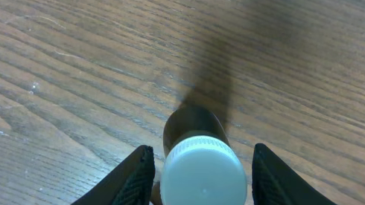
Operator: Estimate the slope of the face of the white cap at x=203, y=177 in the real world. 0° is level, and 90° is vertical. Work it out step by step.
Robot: Normal (right, down, forward): (-0.05, -0.05, -1.00)
Up: (-0.03, 0.00, -1.00)
Result: 3°.
